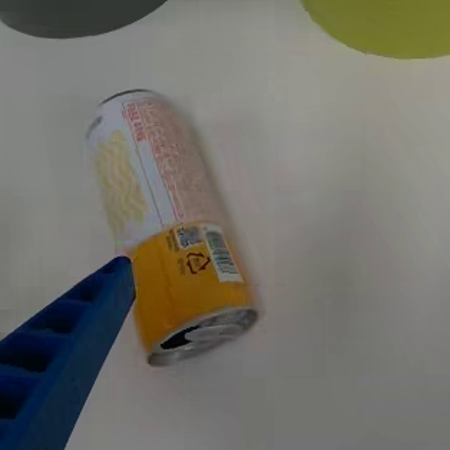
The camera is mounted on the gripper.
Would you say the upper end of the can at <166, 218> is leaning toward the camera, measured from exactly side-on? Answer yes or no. No
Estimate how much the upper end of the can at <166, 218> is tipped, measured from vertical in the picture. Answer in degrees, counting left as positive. 19
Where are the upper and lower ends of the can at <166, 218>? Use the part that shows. <124, 92> and <211, 348>
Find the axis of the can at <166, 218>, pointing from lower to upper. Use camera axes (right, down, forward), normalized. (-0.35, -0.83, 0.43)
